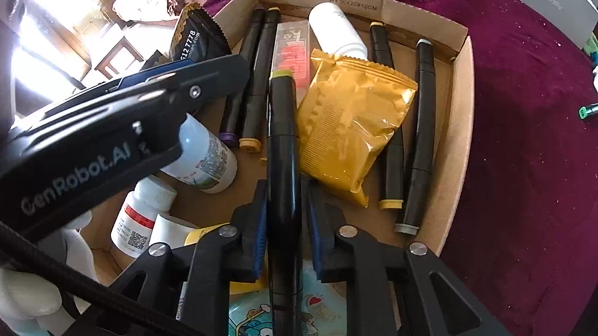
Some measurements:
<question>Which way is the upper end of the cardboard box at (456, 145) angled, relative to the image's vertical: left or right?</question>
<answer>right</answer>
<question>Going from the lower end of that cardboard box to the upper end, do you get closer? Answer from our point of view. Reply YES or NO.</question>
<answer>NO</answer>
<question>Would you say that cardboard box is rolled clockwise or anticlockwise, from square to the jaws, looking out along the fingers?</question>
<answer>clockwise</answer>
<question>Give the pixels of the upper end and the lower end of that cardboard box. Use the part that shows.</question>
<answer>(461, 36) and (426, 251)</answer>
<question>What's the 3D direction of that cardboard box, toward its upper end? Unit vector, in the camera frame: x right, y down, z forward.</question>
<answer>x=0.45, y=-0.87, z=0.21</answer>
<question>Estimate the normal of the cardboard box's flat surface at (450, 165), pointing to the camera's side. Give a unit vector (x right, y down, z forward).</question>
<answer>x=-0.89, y=-0.45, z=0.08</answer>
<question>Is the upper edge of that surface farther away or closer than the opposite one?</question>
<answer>farther away</answer>
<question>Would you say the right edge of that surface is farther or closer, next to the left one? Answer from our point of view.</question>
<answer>closer</answer>
